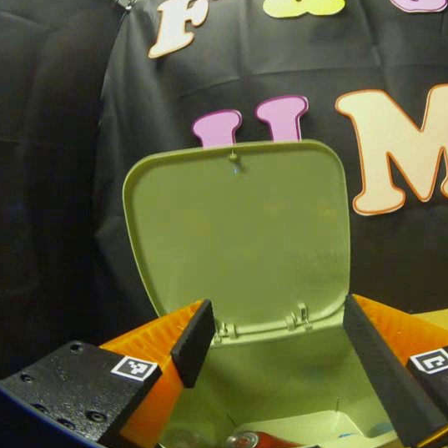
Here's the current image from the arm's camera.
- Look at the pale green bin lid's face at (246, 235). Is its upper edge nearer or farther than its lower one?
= nearer
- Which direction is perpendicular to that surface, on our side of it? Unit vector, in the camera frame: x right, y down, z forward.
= [0.06, 0.29, -0.96]
